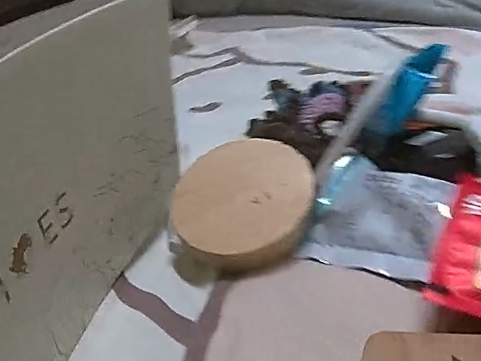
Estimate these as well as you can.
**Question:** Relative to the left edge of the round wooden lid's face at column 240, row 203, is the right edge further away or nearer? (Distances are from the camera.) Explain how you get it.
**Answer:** Normal (right, down, forward): x=-0.16, y=-0.61, z=-0.77
Result: nearer

